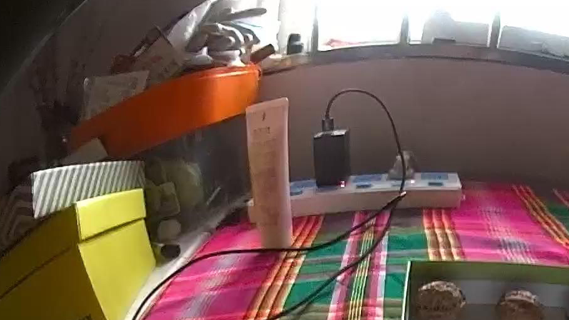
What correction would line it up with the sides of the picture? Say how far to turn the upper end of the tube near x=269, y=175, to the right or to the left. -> turn it right by 5 degrees
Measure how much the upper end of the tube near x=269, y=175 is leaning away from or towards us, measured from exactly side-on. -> towards by 6 degrees
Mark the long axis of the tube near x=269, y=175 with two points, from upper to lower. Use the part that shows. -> x=266, y=100 and x=278, y=250
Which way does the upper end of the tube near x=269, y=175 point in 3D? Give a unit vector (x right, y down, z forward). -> (-0.13, -0.99, -0.08)
